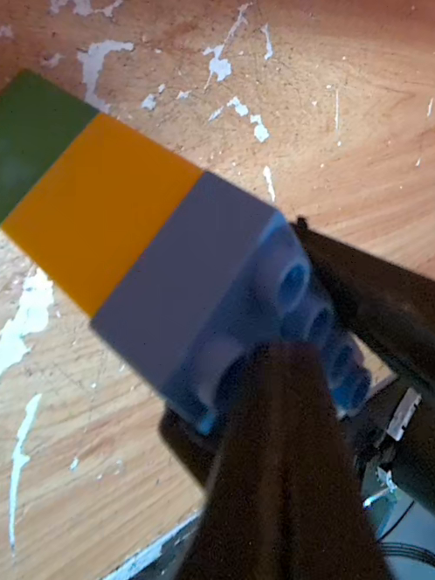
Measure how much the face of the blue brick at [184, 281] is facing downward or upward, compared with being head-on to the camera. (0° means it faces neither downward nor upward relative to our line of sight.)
25 deg up
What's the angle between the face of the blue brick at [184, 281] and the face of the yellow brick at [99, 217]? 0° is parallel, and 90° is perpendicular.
1 deg
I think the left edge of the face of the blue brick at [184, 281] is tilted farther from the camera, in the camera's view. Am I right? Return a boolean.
True
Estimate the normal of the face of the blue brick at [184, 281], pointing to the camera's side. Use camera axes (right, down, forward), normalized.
(-0.42, -0.37, -0.83)
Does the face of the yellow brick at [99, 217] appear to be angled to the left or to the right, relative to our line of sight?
Left
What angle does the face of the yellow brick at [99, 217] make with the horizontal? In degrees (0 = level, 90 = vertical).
89 deg
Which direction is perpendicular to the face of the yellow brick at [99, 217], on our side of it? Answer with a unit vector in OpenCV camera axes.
(-0.44, -0.36, -0.82)
